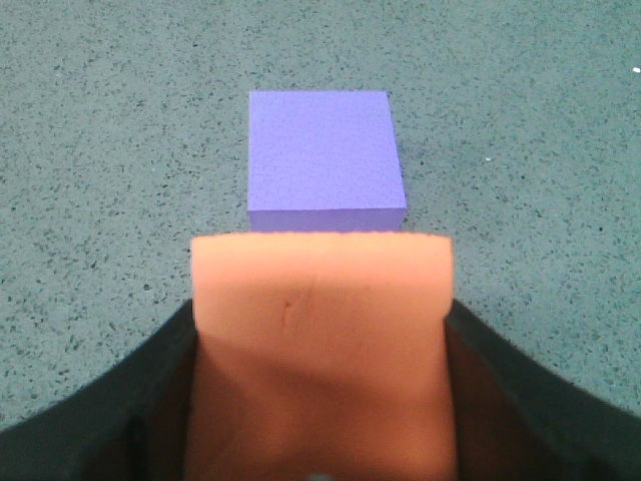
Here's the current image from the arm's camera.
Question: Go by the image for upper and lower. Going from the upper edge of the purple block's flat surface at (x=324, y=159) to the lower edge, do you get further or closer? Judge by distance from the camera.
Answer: Closer.

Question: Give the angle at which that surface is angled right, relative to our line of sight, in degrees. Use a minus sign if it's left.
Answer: 3

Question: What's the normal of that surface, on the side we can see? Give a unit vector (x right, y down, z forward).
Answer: (0.04, -0.48, -0.88)

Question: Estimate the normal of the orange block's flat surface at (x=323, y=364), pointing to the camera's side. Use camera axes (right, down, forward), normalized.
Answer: (0.04, -0.09, -1.00)

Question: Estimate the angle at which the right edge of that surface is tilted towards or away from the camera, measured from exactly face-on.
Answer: 3° away from the camera.

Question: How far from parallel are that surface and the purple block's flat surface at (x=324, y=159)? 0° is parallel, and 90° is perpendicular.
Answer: 24°.

